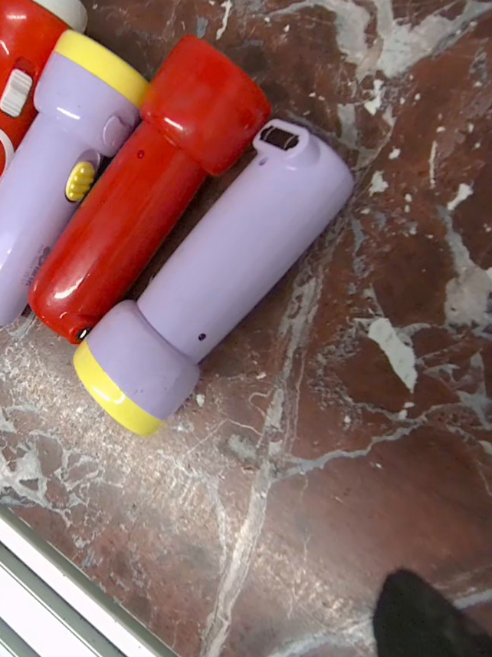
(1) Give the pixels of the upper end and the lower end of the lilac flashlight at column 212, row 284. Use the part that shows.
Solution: column 332, row 149 and column 102, row 407
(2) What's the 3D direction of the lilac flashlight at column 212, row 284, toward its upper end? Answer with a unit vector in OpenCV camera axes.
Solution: (0.69, -0.72, -0.01)
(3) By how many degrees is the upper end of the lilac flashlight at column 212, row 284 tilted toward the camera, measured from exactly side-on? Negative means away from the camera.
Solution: 0
